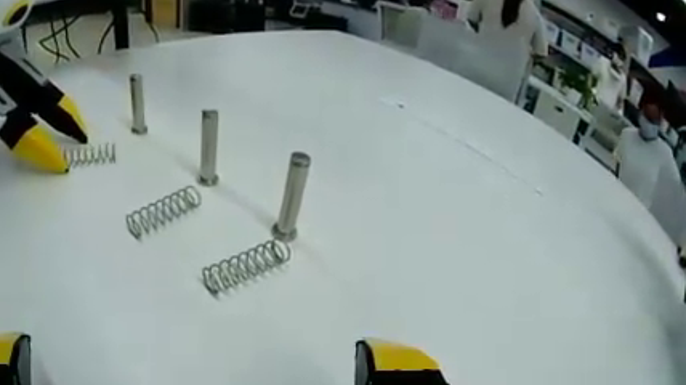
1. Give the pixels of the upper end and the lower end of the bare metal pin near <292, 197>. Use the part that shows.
<302, 152> and <282, 241>
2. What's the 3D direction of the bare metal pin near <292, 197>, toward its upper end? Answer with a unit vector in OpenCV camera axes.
[0.26, -0.79, -0.56]
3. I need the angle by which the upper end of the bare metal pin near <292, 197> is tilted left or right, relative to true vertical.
0°
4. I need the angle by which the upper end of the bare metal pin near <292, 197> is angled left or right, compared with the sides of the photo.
right by 13°
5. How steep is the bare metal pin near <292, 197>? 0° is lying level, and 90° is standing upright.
88°
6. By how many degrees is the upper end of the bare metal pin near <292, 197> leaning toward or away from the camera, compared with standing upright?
toward the camera by 2°
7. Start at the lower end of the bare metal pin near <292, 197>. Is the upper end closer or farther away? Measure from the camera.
closer
